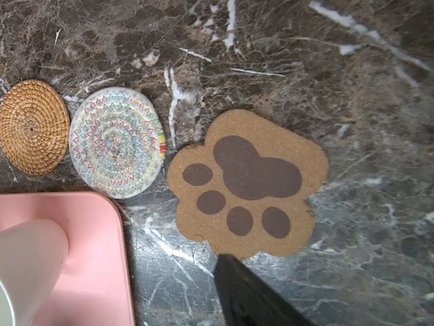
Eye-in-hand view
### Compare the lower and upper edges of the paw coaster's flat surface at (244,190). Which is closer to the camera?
Upper.

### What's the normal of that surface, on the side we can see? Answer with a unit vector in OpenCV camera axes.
x=0.07, y=0.19, z=-0.98

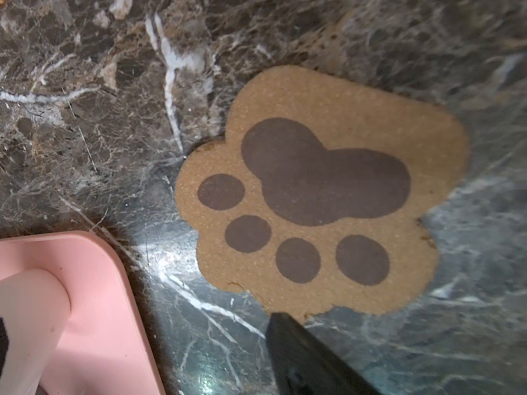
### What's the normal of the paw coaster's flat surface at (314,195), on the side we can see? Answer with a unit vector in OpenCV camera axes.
x=-0.05, y=0.36, z=-0.93

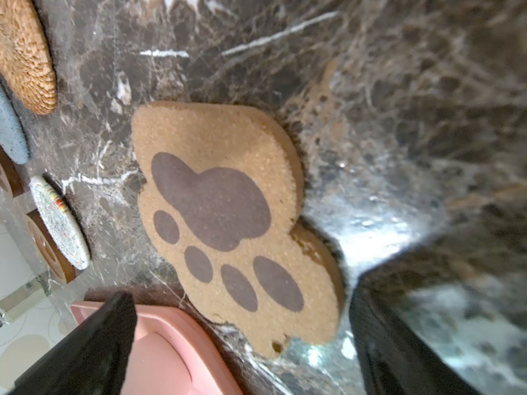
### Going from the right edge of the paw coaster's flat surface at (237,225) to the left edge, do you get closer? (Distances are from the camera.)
No.

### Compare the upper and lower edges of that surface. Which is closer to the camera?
Upper.

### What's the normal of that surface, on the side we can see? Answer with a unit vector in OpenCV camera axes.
x=-0.54, y=0.48, z=-0.69

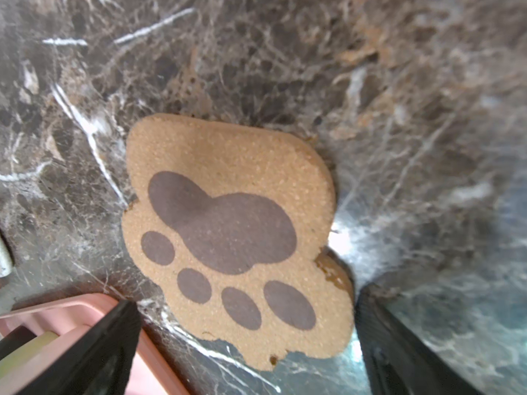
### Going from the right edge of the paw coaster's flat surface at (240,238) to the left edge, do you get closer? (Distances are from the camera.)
No.

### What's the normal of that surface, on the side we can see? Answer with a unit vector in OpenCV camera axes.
x=-0.35, y=0.48, z=-0.80

